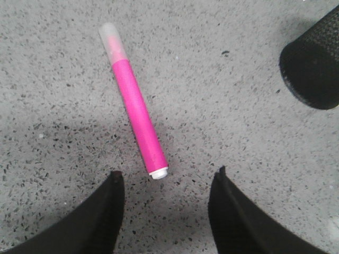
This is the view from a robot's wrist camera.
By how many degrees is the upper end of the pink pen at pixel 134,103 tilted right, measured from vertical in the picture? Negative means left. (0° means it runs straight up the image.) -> -20
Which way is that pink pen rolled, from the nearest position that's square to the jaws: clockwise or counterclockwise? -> counterclockwise
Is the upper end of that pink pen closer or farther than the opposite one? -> farther
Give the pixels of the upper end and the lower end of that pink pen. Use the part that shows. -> 104,23 and 161,178
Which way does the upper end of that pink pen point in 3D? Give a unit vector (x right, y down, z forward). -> (-0.36, -0.92, 0.17)
